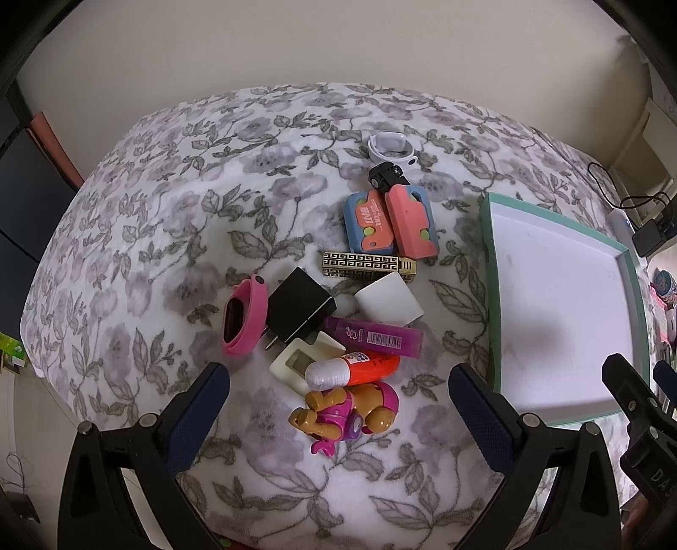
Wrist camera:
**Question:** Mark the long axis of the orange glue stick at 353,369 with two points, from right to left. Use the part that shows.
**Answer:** 400,360 and 305,377

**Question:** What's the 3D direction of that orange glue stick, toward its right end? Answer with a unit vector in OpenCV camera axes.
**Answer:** [0.85, 0.05, 0.53]

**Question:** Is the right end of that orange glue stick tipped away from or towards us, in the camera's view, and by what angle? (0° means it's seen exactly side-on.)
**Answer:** away by 35°

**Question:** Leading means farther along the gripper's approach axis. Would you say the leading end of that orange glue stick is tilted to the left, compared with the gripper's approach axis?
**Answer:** no

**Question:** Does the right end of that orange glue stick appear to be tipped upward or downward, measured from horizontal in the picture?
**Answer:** up

